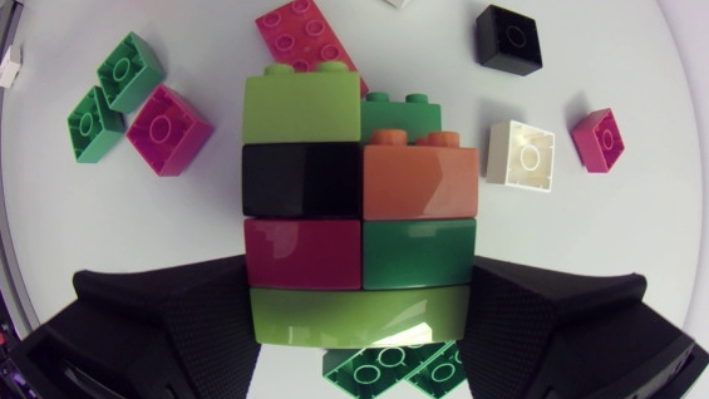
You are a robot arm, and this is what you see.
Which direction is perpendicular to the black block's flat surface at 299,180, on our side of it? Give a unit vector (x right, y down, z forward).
[0.02, 0.08, -1.00]
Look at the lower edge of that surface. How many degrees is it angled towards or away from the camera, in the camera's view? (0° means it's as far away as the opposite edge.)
away from the camera by 1°
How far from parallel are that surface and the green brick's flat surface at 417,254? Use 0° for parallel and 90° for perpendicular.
2°
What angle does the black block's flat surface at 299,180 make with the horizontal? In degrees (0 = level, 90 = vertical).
3°
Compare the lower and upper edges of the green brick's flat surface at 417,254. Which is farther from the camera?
the lower edge
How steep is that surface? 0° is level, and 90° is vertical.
2°
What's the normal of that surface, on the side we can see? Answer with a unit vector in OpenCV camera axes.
[0.04, 0.11, -0.99]
